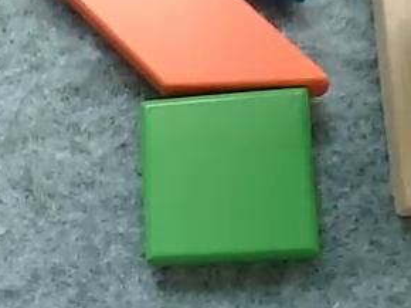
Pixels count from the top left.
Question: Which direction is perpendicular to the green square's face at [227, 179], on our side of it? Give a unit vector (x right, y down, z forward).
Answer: [-0.07, -0.28, -0.96]

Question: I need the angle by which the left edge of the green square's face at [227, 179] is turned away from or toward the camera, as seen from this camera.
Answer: Away by 2 degrees

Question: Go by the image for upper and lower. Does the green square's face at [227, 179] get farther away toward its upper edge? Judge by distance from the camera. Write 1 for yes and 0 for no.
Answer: 1

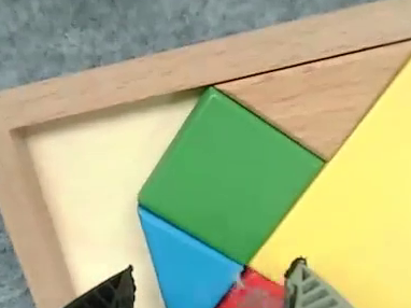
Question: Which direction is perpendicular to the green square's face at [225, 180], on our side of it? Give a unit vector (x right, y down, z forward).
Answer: [0.06, 0.24, -0.97]

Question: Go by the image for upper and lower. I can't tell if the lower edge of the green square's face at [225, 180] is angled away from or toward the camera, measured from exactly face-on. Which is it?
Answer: Away

